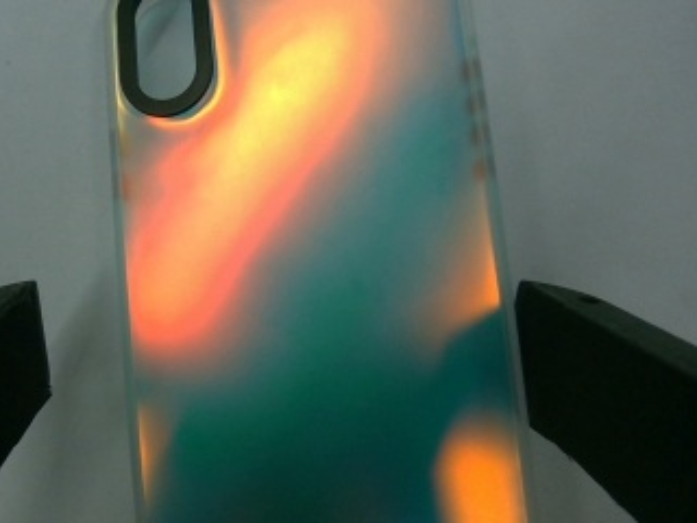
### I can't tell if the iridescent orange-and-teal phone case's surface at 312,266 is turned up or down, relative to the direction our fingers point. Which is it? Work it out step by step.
Normal (right, down, forward): [0.13, -0.06, -0.99]
Fingers: [-0.22, -0.30, 0.93]
Result: up

